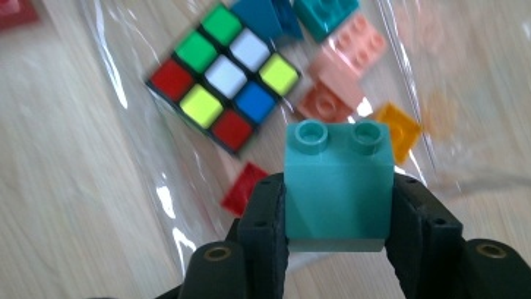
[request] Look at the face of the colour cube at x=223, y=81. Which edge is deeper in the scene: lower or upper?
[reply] The upper edge.
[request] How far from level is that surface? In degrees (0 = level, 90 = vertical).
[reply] 0 degrees.
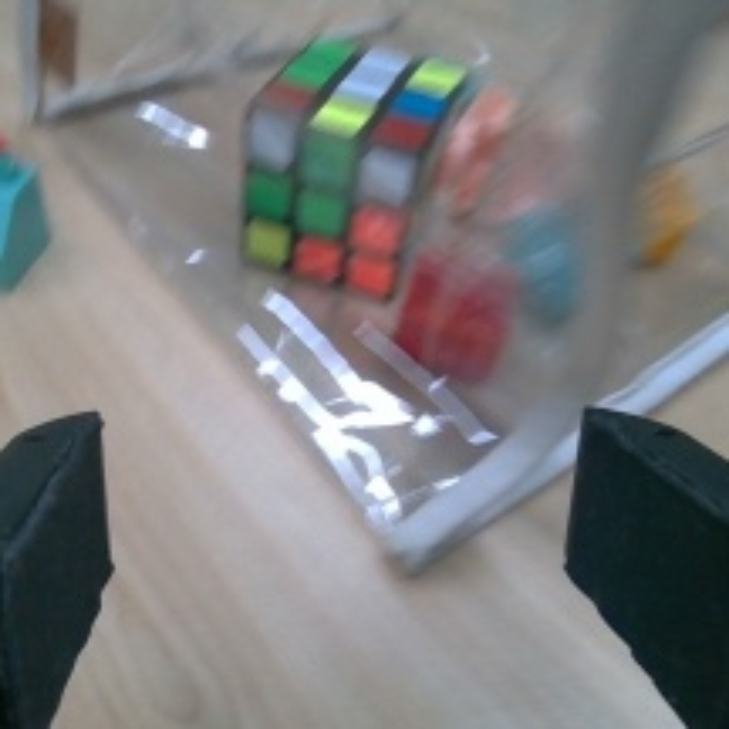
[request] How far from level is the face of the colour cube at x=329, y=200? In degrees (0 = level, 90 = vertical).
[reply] 89 degrees.
